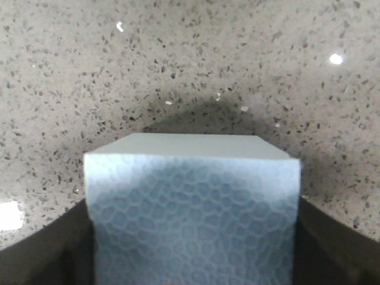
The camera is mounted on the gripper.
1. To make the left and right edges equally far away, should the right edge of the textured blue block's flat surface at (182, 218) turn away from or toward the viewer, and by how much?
turn it 3° away from the viewer
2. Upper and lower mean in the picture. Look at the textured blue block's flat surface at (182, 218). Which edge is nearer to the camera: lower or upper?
the upper edge
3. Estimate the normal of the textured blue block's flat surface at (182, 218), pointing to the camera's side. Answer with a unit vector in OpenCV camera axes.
x=-0.02, y=0.12, z=-0.99
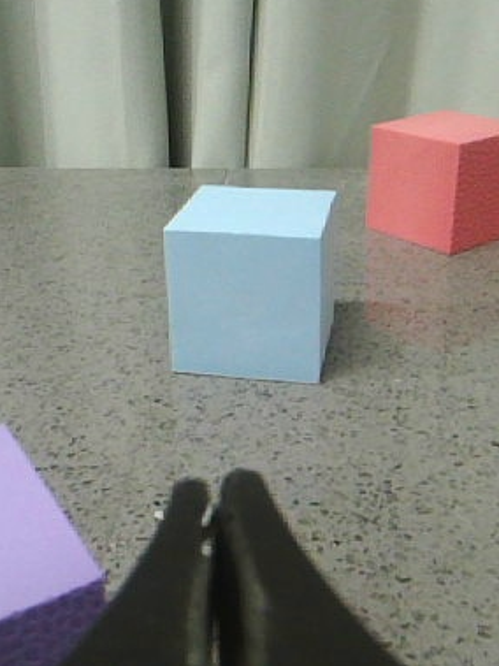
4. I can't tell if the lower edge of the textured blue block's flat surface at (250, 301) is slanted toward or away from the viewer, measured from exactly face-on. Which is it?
away from the viewer
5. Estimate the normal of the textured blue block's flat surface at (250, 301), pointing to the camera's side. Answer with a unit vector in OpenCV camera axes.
x=-0.19, y=0.41, z=-0.89
